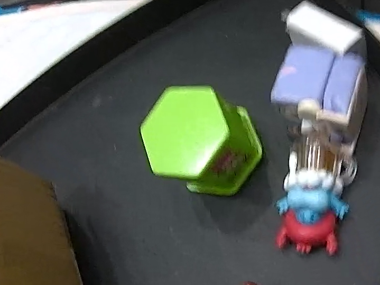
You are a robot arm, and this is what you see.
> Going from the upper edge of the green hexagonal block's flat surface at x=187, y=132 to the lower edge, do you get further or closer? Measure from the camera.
Closer.
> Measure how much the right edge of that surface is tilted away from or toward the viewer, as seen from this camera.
Toward by 27°.
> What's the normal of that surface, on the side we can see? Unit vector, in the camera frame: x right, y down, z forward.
x=-0.42, y=-0.27, z=-0.87
